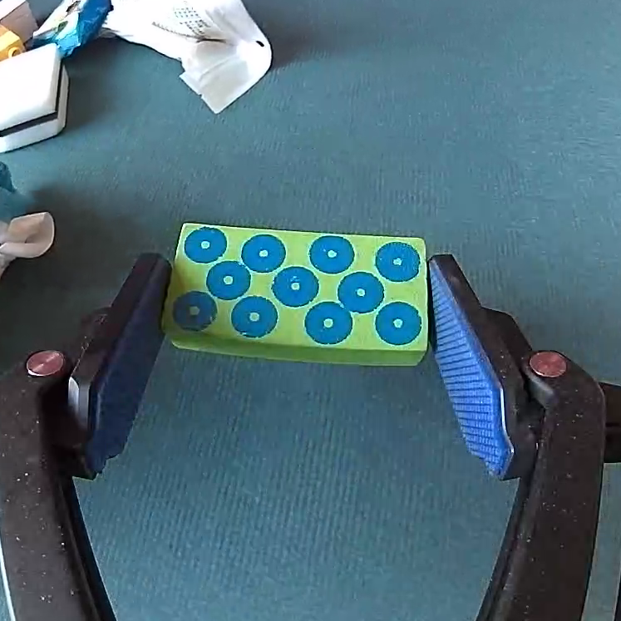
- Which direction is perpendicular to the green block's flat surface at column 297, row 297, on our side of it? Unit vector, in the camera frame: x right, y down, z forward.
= [0.00, -0.34, -0.94]
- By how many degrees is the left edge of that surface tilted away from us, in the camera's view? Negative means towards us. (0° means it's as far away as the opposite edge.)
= 1
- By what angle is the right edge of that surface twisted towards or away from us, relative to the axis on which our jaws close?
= 2° towards.
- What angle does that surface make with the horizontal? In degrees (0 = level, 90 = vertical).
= 9°.
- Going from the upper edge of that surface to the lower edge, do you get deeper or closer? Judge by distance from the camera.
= Closer.
